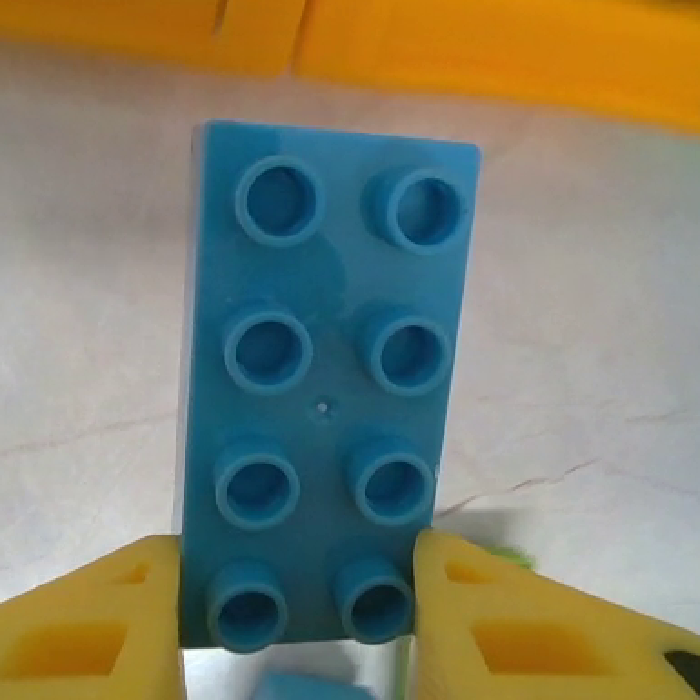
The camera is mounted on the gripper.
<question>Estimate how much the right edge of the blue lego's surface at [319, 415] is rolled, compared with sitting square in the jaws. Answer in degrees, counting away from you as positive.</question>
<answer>12</answer>
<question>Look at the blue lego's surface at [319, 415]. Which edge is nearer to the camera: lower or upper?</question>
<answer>the upper edge</answer>
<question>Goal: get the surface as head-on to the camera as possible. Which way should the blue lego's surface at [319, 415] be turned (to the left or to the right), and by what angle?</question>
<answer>turn it 15 degrees to the left</answer>
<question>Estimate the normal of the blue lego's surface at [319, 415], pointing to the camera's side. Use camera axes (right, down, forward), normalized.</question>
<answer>x=0.28, y=0.22, z=-0.93</answer>
